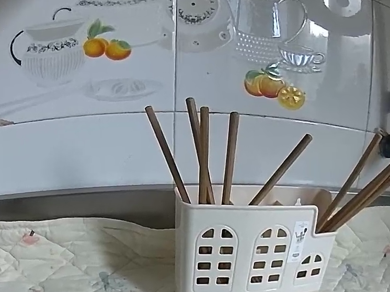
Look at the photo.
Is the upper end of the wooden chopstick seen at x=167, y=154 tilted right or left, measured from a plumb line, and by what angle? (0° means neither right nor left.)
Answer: 22 deg left.
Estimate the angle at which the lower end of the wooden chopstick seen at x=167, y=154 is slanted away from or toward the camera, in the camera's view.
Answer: 10 deg away from the camera.
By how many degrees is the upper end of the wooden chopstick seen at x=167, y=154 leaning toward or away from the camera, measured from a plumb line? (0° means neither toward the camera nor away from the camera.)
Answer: 0 deg.
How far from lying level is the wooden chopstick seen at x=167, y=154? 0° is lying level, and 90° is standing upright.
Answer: 68 deg.
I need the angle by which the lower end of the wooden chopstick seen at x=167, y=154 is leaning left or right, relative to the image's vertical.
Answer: 22 deg right.
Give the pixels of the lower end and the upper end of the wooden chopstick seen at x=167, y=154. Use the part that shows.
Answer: x=187, y=204 and x=147, y=106
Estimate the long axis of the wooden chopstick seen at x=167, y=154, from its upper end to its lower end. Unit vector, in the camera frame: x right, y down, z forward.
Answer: (0.34, 0.92, 0.18)
